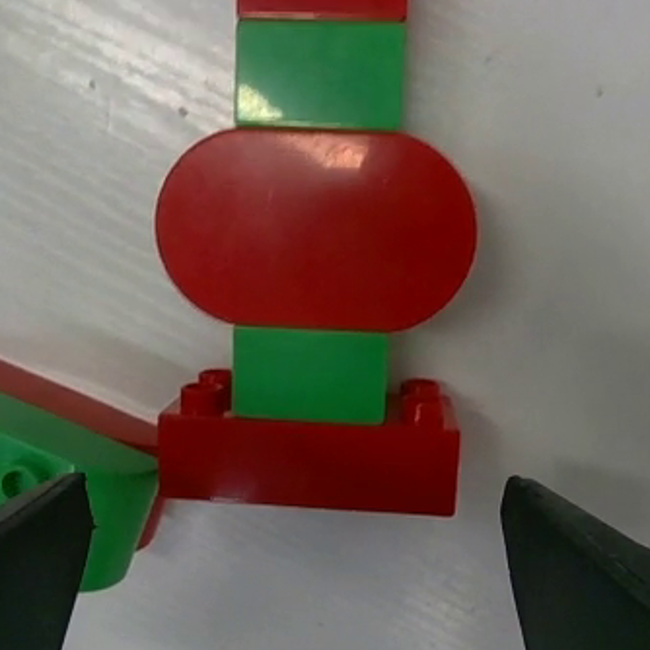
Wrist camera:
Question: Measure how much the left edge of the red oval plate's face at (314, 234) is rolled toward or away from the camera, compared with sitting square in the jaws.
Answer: away by 5°

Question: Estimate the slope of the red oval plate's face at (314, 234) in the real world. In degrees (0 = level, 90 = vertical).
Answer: 1°

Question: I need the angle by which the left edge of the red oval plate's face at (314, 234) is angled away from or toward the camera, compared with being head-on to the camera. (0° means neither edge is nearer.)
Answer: away by 6°

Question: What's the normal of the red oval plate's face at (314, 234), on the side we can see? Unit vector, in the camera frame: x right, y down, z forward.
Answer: (-0.10, 0.16, -0.98)

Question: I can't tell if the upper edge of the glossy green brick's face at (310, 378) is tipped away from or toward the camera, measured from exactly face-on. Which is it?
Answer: toward

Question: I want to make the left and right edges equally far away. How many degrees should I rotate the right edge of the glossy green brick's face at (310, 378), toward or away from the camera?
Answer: turn it away from the camera by 7°

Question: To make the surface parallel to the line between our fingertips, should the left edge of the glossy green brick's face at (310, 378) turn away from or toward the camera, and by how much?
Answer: turn it toward the camera by 6°

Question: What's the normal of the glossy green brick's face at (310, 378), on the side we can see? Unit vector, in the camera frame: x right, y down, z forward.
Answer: (-0.11, 0.15, -0.98)

